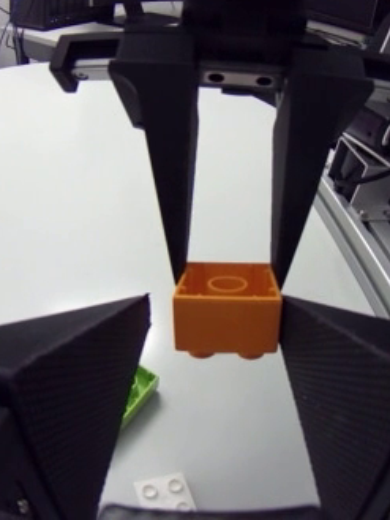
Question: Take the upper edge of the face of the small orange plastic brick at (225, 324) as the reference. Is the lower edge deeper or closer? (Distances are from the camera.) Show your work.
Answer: Normal (right, down, forward): (-0.07, 0.31, -0.95)
Result: Deeper

